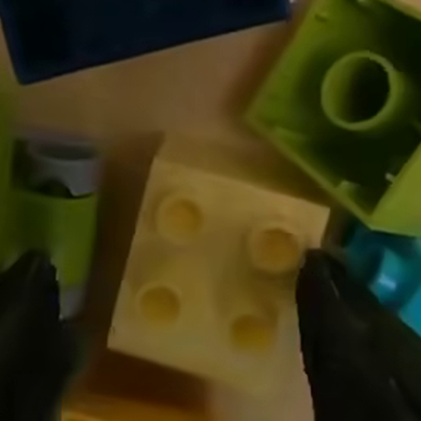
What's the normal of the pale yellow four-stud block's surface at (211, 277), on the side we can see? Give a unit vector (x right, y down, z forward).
[-0.11, 0.35, -0.93]
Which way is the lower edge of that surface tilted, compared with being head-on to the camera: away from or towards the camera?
Away
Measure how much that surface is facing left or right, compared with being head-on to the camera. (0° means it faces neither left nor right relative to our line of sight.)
7 degrees left
